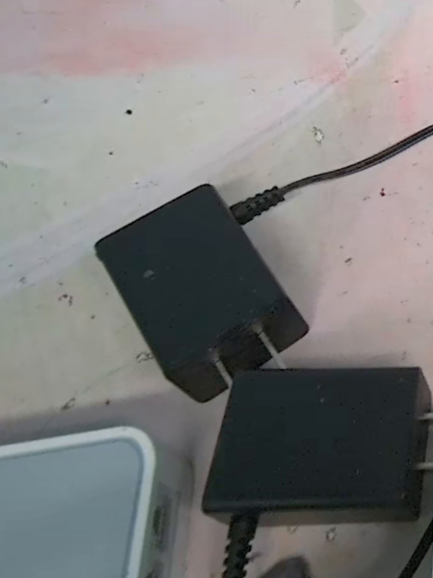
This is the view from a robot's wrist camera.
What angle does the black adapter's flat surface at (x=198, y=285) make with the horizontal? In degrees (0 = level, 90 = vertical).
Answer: 1°
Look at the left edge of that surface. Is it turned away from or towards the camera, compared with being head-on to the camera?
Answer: away from the camera
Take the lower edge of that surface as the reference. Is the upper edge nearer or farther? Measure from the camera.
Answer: farther
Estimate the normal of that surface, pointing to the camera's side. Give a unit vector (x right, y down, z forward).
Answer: (-0.35, -0.46, -0.81)
